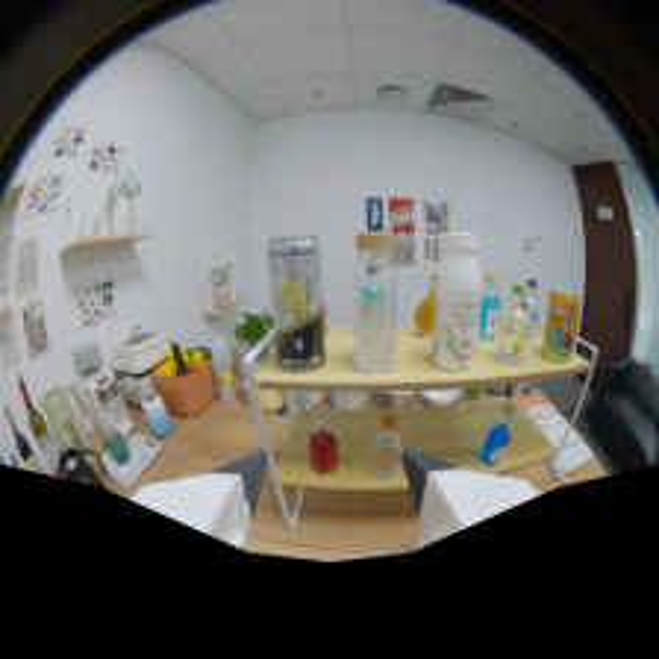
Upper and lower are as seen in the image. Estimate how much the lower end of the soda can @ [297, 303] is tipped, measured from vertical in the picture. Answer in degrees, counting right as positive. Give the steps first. Ends: lower [301, 370]; upper [294, 236]
Result: 3
